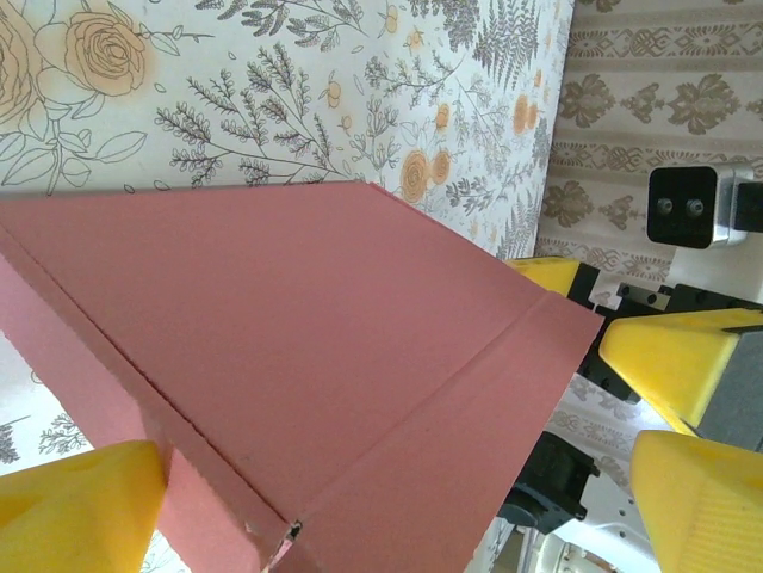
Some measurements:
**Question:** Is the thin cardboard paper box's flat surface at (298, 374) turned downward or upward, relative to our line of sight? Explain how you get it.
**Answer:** Normal (right, down, forward): x=0.33, y=-0.83, z=-0.45
Result: Up

